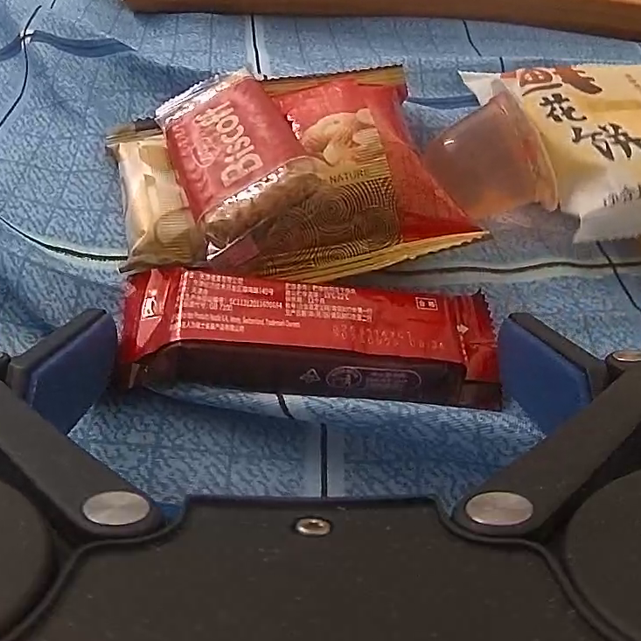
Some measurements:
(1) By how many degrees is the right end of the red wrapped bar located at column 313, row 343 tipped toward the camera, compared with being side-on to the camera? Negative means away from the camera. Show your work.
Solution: Ends: right column 506, row 357; left column 120, row 318
Axis, left to right (right, down, forward): [0.99, 0.10, 0.07]
Result: -4
